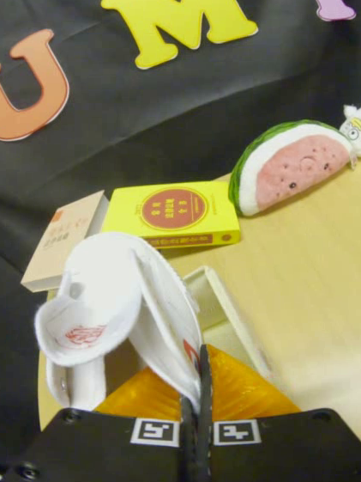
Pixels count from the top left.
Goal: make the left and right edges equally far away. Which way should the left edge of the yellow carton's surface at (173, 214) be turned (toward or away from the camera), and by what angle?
turn it toward the camera by 8°
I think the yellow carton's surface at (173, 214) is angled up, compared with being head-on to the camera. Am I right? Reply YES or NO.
YES
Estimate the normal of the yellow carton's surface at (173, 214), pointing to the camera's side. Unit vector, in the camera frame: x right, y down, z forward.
[-0.08, -0.60, -0.79]
